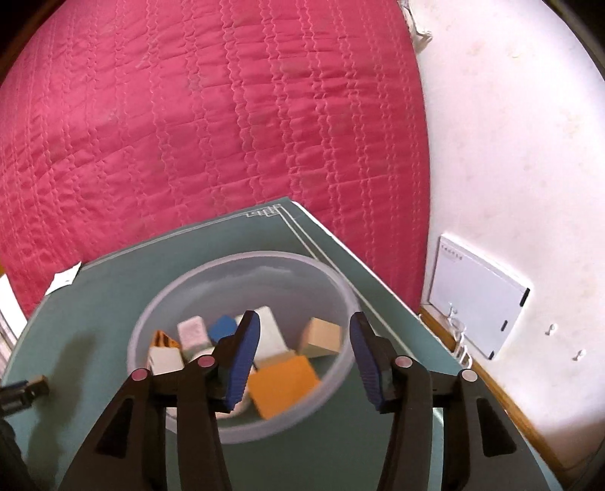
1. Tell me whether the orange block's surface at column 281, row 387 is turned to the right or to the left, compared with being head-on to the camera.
to the right
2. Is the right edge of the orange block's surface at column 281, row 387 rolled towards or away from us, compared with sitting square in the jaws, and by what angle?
13° away from us
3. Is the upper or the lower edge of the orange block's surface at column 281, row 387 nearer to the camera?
the lower edge
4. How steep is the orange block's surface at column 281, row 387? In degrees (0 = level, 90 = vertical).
21°
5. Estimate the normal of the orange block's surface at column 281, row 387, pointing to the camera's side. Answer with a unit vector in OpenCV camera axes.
(0.23, -0.83, -0.51)
